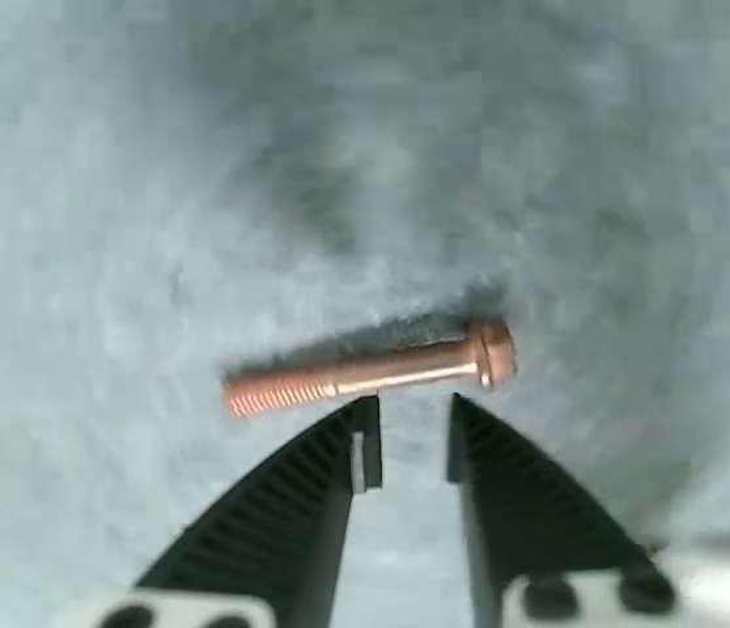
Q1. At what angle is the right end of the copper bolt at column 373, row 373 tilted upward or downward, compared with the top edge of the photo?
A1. up by 10°

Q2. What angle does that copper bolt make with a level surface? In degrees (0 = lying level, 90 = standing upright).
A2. 3°

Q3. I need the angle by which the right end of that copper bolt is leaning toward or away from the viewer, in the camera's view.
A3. toward by 6°

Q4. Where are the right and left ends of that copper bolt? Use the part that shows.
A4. column 513, row 349 and column 226, row 399

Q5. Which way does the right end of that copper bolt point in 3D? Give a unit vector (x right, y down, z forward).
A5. x=0.98, y=-0.17, z=-0.10

